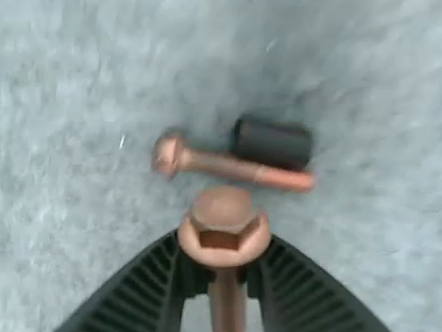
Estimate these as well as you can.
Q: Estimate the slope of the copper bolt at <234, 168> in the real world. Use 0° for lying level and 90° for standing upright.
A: 6 degrees
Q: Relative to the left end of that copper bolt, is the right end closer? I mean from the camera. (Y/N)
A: N
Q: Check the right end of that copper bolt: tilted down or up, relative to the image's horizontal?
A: Down
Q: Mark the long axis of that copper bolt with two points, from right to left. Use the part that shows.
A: <313, 185> and <153, 151>
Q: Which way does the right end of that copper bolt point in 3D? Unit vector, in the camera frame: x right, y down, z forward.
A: x=0.93, y=0.20, z=0.30
